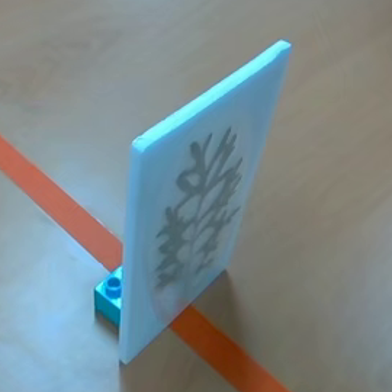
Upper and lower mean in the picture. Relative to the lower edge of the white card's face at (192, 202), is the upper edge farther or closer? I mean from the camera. Closer
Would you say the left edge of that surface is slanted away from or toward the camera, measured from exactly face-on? Toward
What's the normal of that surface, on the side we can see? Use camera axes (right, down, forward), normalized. (0.78, 0.51, -0.37)
